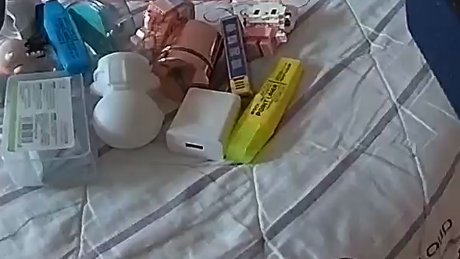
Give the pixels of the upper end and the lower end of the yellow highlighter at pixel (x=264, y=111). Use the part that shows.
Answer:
(x=296, y=58) and (x=231, y=163)
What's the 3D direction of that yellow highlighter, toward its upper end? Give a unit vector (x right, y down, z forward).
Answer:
(0.44, -0.70, 0.56)
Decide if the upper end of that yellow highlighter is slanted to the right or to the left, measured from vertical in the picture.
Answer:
Right
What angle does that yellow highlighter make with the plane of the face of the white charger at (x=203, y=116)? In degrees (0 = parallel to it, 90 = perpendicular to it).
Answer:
1 degree
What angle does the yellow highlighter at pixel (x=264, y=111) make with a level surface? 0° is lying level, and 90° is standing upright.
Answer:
1 degree
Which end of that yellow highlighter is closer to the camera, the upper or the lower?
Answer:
Lower
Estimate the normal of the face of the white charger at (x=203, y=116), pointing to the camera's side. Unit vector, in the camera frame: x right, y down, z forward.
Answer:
(-0.07, -0.67, -0.74)
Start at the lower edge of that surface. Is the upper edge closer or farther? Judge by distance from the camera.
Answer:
Farther
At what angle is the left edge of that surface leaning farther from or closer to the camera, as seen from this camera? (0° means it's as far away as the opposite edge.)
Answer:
Farther by 7 degrees
